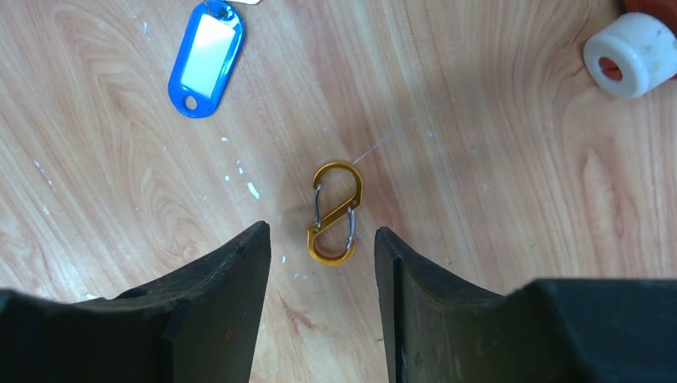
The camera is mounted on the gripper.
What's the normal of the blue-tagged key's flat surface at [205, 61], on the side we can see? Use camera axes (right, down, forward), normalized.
[-0.05, 0.35, -0.93]
